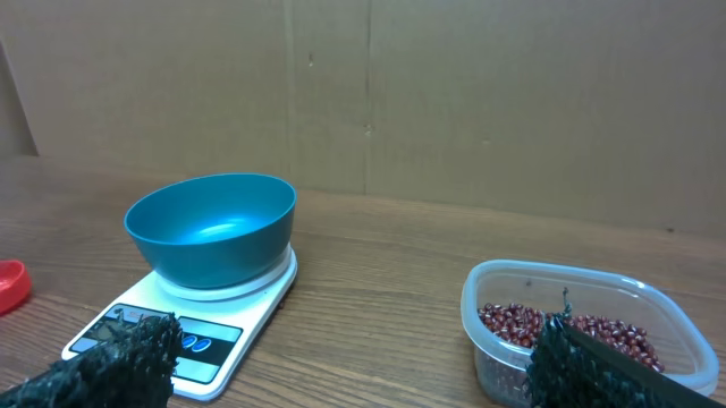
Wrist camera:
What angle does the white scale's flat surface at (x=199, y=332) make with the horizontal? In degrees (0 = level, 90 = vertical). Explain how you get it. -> Normal (right, down, forward): [-0.02, -0.86, -0.52]
Up: [0.01, -0.91, -0.42]
Result: 7°
